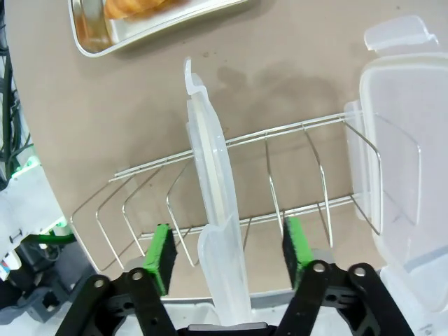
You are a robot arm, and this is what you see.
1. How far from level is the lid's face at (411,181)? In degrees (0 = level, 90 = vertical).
82 degrees.
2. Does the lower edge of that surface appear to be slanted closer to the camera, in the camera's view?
No.
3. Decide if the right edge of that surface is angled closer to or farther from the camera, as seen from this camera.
Closer.
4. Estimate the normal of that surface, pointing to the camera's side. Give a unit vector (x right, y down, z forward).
(-0.96, 0.24, 0.13)
